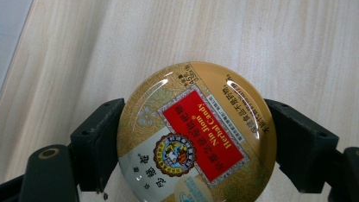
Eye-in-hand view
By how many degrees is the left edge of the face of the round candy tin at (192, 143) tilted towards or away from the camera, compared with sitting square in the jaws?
away from the camera by 1 degree
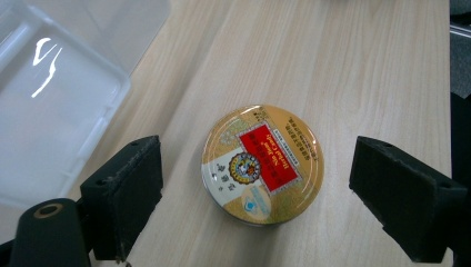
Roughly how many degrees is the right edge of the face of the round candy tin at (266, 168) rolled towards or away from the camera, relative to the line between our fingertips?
away from the camera by 2 degrees
